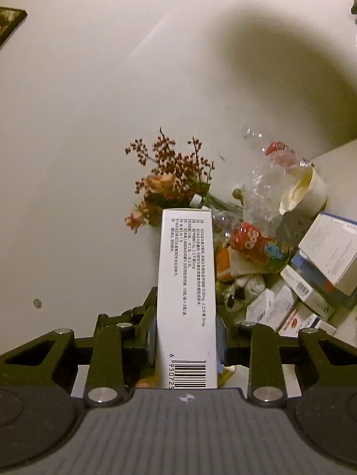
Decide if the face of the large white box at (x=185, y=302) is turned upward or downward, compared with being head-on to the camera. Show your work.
Normal (right, down, forward): [0.00, -0.59, -0.81]
Result: Up
